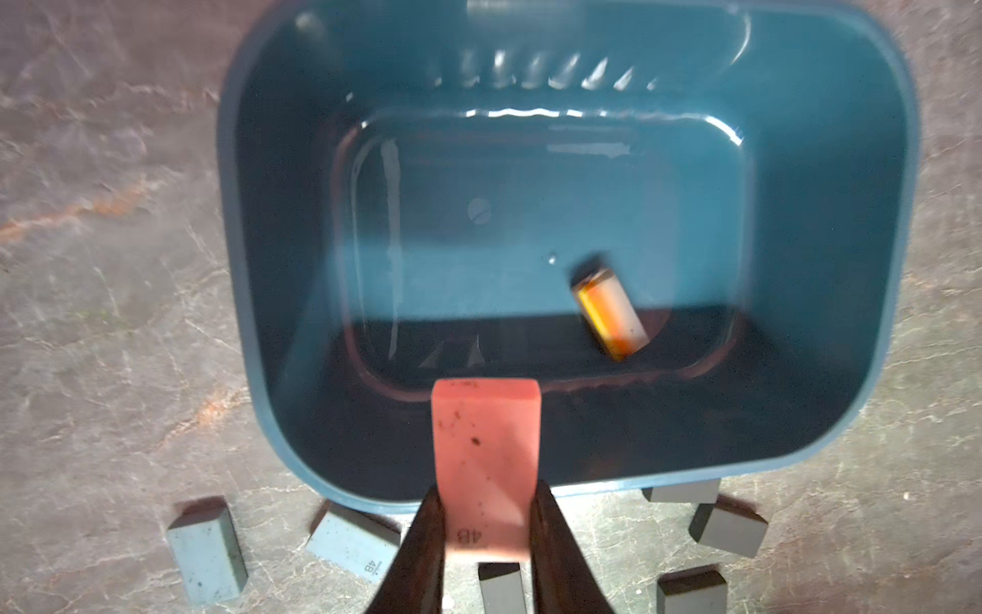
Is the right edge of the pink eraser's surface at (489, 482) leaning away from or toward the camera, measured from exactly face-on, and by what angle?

1 degree toward the camera.

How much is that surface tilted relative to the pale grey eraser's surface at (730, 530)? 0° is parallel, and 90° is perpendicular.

9 degrees.

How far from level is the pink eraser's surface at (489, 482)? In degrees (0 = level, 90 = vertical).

8 degrees.

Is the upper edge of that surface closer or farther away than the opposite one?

Closer.

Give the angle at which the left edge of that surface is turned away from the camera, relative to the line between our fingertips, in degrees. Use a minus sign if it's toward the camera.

1

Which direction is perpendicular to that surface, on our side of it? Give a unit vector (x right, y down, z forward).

(-0.01, 0.24, -0.97)

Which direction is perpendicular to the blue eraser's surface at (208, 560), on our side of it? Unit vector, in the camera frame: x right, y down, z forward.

(0.15, 0.17, -0.98)

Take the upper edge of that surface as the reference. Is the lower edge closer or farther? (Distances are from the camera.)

Farther.

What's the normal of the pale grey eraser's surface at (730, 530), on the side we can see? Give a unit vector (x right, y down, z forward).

(0.13, 0.17, -0.98)

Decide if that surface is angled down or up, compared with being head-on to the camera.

Down.

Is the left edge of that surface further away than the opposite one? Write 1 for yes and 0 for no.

0

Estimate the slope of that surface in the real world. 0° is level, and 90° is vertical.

1 degree.

